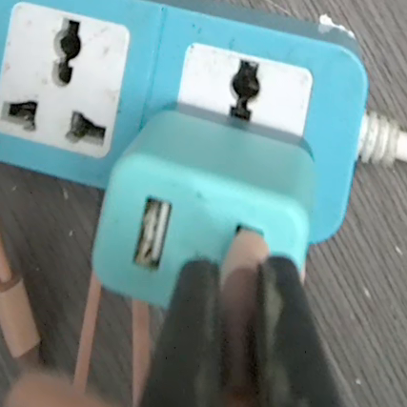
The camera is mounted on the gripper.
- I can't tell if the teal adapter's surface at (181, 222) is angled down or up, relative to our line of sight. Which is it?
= Down.
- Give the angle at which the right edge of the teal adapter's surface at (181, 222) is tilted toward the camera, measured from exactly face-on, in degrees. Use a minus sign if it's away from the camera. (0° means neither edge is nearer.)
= 12
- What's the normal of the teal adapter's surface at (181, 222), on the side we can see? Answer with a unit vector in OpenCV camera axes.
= [-0.18, 0.13, -0.98]
